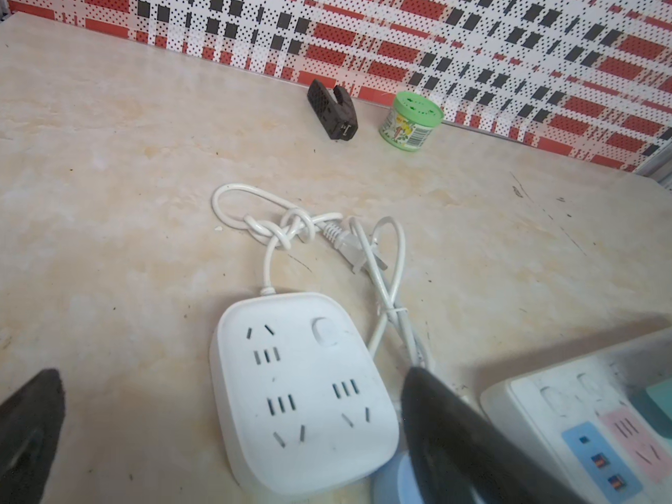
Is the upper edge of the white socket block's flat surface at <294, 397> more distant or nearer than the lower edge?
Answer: more distant
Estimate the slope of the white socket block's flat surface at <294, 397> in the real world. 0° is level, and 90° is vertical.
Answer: 0 deg
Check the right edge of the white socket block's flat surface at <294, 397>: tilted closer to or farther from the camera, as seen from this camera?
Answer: farther
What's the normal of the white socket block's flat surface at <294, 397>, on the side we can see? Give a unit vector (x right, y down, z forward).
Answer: [0.41, -0.62, -0.67]
